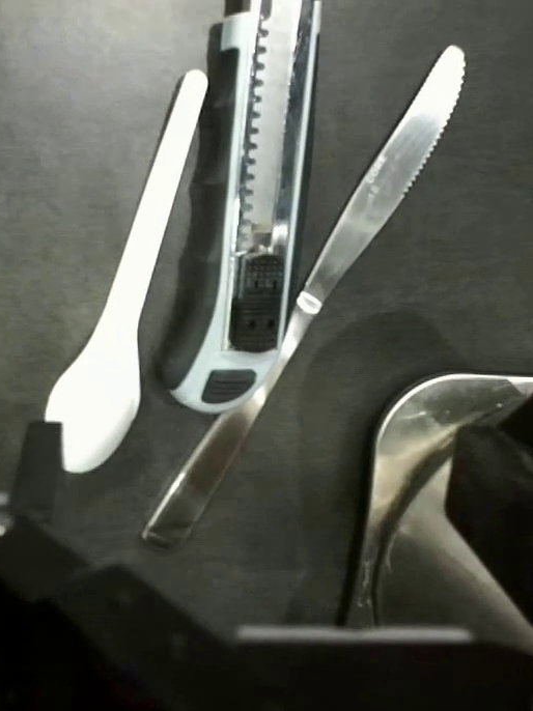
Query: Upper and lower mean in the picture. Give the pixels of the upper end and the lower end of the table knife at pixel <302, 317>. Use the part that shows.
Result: <468, 53> and <157, 548>
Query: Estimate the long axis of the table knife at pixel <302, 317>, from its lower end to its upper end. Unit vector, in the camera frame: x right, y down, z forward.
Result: (0.52, -0.85, -0.05)
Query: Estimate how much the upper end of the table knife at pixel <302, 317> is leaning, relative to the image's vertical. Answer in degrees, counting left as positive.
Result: -32
